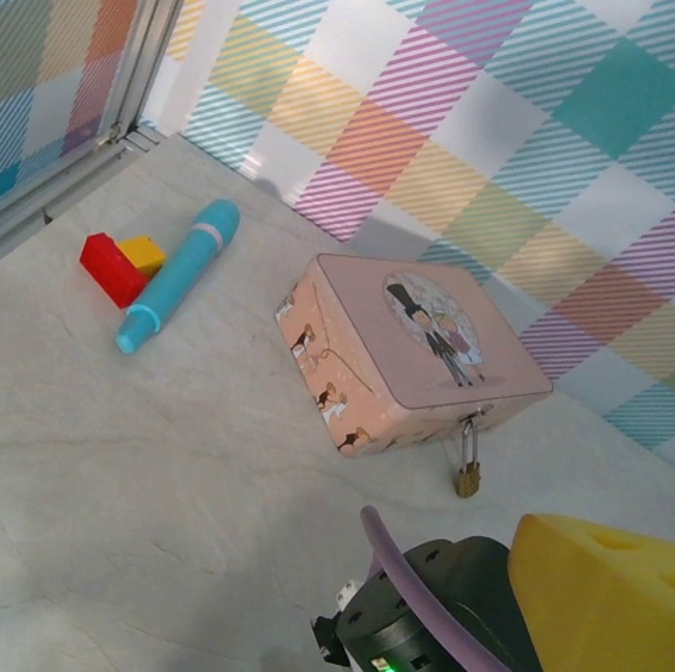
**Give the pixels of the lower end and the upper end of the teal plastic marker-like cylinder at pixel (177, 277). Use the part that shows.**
(121, 350) and (233, 203)

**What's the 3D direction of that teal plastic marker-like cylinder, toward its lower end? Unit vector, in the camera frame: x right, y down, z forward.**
[-0.23, 0.64, -0.74]

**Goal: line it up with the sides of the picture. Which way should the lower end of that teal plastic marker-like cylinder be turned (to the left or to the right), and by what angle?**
turn it 37 degrees right

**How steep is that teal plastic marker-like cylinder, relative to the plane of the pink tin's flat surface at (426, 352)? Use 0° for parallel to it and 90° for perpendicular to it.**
4 degrees

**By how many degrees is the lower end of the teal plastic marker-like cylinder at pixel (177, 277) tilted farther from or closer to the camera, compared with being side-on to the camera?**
46 degrees closer

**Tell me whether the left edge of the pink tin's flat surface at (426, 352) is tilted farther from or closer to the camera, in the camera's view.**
closer

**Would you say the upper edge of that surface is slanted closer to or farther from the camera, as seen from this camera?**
farther

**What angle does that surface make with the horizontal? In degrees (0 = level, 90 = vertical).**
0 degrees

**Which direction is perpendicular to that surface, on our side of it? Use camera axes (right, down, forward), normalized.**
[0.55, -0.60, -0.59]

